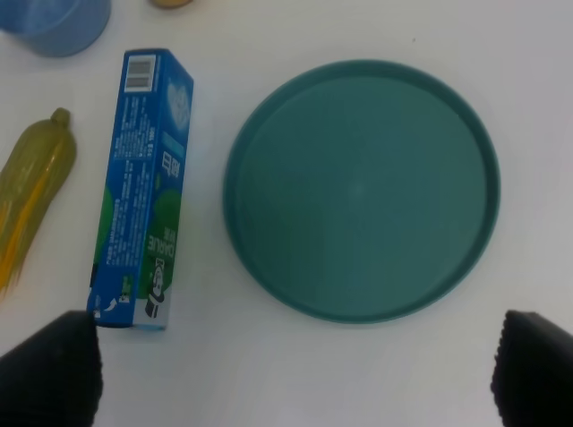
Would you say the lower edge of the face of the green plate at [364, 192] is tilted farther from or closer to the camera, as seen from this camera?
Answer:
closer
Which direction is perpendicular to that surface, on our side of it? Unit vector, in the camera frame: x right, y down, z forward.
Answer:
[-0.23, -0.24, -0.94]
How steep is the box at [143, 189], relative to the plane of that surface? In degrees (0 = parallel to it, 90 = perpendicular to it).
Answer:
1°
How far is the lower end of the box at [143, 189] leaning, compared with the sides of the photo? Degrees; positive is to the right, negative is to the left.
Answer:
-6
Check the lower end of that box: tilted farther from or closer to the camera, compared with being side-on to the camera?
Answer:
closer
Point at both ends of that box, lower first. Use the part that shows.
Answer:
[128, 328] and [156, 47]
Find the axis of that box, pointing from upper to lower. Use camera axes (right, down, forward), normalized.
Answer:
[-0.04, 0.97, -0.23]
